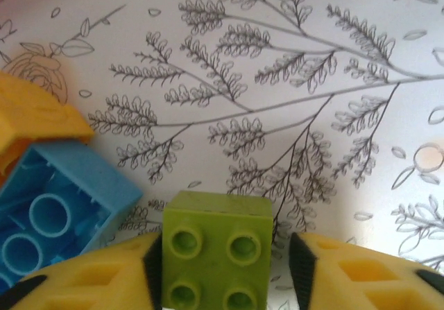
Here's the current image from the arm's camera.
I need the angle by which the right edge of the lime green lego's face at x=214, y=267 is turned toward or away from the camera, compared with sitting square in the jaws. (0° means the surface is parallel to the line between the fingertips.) toward by 2°
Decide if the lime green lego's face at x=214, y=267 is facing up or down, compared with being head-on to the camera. down
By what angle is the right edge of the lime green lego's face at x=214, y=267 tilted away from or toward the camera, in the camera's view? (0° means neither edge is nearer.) toward by 5°
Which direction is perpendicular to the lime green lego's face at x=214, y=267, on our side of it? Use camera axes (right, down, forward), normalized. (-0.06, 0.12, -0.99)
